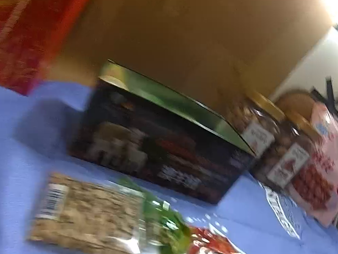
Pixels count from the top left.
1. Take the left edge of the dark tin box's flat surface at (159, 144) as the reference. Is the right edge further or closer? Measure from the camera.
Further
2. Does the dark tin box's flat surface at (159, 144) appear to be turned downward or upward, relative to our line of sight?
Down
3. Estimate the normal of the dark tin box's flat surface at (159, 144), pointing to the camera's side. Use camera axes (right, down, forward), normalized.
(0.19, 0.39, -0.90)
